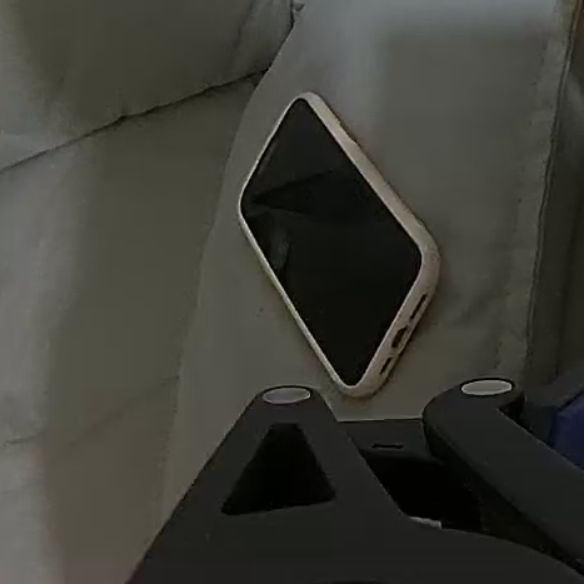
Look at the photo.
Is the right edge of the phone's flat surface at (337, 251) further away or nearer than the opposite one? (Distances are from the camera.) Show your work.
Normal (right, down, forward): [-0.77, -0.24, -0.59]
Result: nearer
